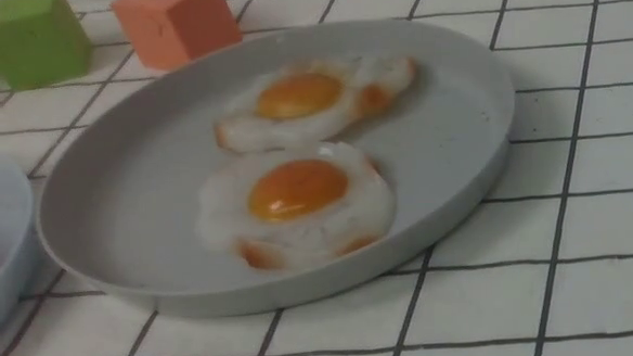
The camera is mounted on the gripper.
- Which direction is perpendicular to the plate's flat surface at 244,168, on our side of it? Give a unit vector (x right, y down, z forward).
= [-0.39, -0.76, -0.52]
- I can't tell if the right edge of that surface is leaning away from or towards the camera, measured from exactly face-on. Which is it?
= towards the camera
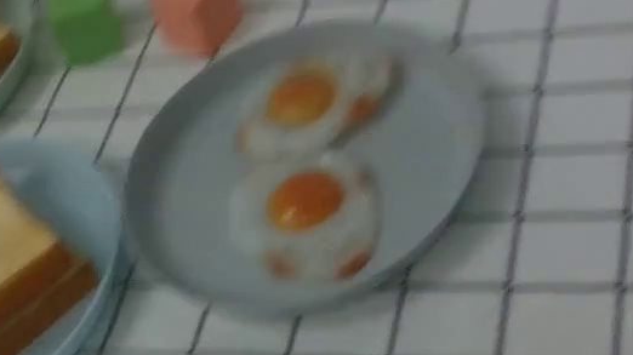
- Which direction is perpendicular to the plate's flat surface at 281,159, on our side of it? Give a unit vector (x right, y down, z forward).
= [-0.30, -0.63, -0.72]
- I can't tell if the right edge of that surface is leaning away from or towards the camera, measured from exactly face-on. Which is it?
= towards the camera
